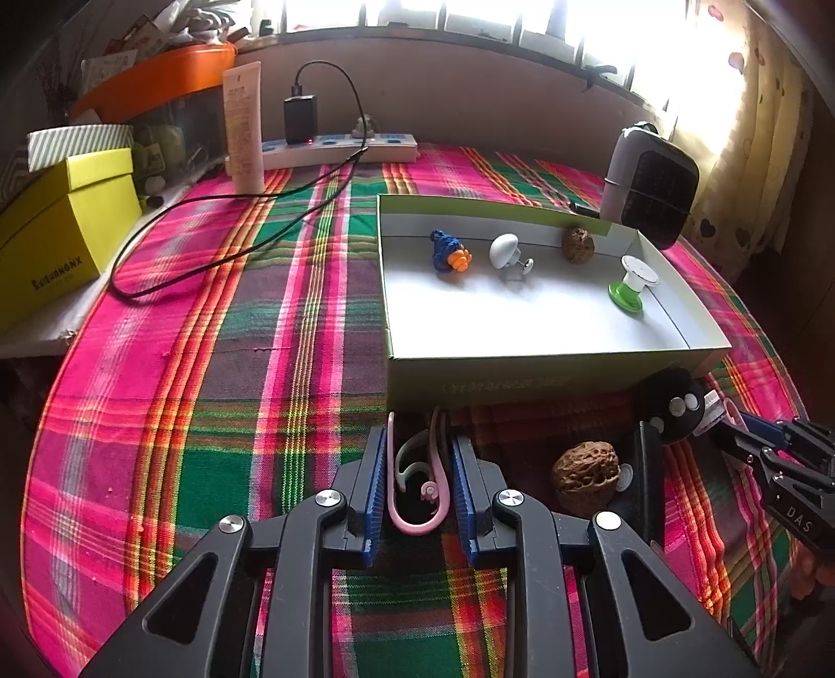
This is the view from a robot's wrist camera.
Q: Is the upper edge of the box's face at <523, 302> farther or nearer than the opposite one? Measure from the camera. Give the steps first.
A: Normal (right, down, forward): x=0.10, y=-0.65, z=-0.76
Result: Farther
